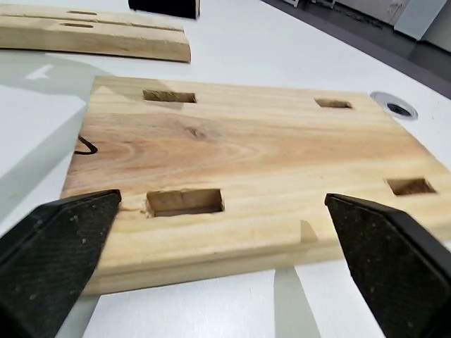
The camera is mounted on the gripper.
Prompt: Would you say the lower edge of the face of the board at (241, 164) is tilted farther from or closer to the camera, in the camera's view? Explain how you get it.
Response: Normal (right, down, forward): x=0.15, y=-0.66, z=-0.74
Result: closer

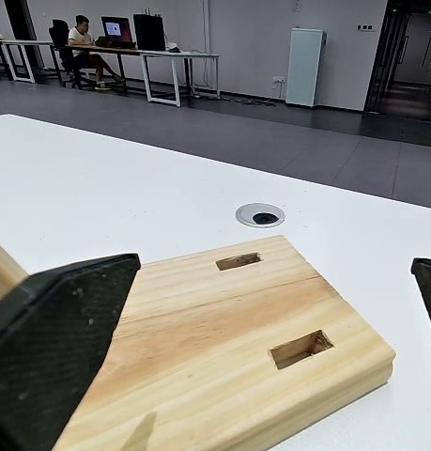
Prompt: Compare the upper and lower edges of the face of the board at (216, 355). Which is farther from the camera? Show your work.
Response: Normal (right, down, forward): x=-0.04, y=-0.87, z=-0.50
Result: upper

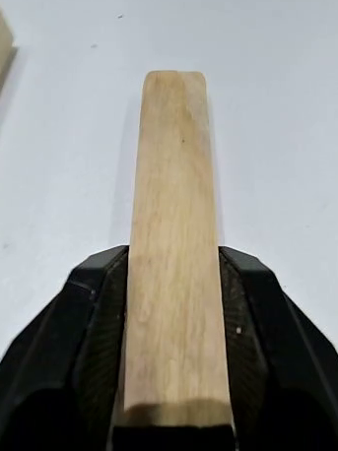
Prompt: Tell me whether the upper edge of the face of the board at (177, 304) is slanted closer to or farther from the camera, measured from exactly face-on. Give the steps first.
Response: Normal (right, down, forward): x=-0.03, y=-0.50, z=-0.87
Result: farther

